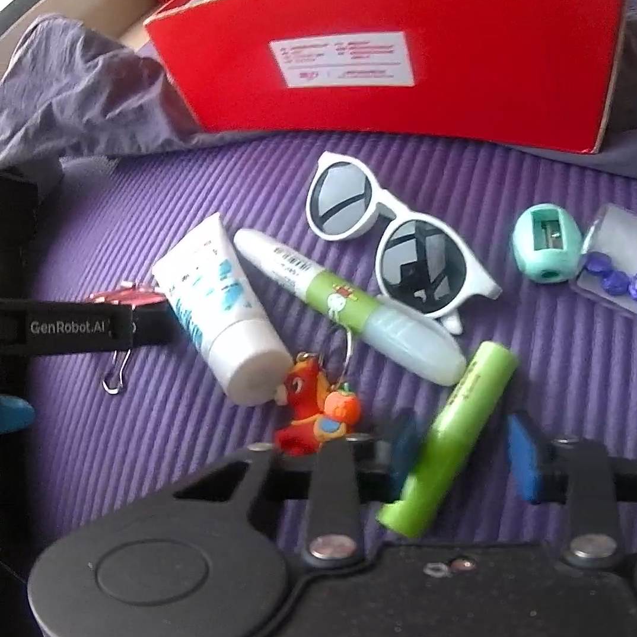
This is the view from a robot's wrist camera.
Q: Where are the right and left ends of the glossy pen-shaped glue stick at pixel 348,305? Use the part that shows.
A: 463,372 and 235,235
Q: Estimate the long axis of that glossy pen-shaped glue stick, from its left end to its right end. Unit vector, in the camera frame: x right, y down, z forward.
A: x=0.71, y=0.45, z=-0.54
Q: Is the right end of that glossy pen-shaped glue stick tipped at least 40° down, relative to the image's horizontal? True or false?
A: False
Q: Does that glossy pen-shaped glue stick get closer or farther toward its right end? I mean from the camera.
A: Closer
